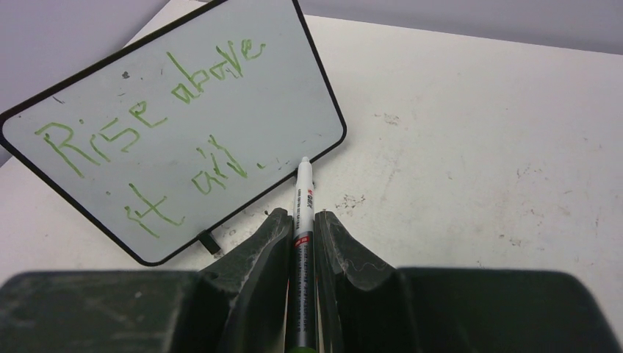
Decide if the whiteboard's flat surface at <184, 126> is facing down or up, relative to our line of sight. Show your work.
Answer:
Normal (right, down, forward): (0.45, 0.40, -0.80)
Result: Down
